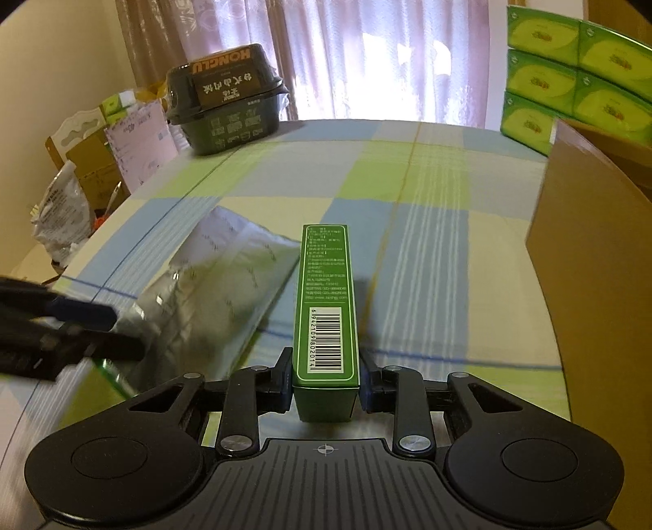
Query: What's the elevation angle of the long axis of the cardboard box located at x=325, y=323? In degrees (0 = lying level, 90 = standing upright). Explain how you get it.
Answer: Ends: upper x=324, y=224; lower x=325, y=421
Axis, lower to upper (right, down, forward): x=-0.01, y=-0.72, z=0.70
Up: x=-0.12, y=-0.71, z=-0.69
Result: 2°
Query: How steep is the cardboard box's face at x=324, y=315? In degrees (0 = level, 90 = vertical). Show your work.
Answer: Normal (right, down, forward): x=0.00, y=-0.71, z=-0.70
Up: x=-0.12, y=-0.71, z=-0.69
Result: 7°
